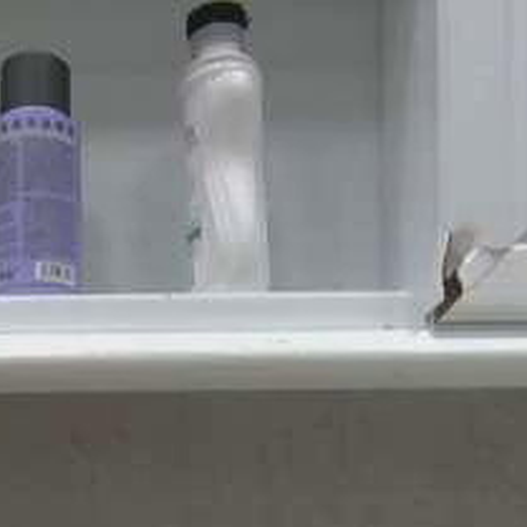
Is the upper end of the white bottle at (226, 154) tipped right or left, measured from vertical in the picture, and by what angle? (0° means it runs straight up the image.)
Left by 5°.
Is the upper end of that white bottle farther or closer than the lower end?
Farther.
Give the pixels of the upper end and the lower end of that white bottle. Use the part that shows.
(213, 2) and (238, 292)
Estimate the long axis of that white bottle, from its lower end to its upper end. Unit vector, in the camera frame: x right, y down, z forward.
x=-0.11, y=-0.93, z=0.35
